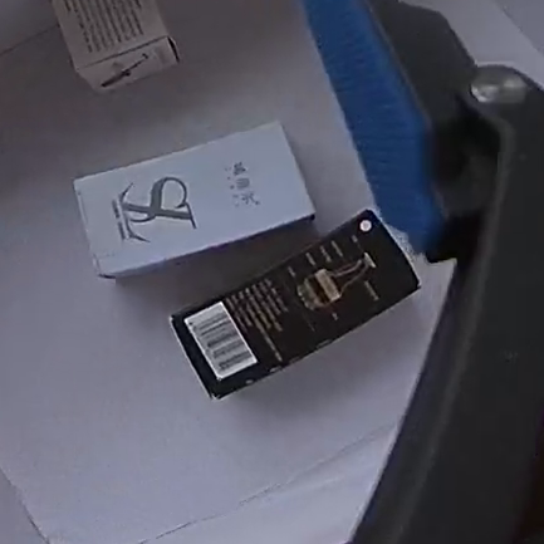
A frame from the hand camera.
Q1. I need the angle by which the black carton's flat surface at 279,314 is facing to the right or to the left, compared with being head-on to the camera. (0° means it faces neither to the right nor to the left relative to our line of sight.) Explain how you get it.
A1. Normal (right, down, forward): x=0.01, y=-0.04, z=-1.00
Result: 1 degree right

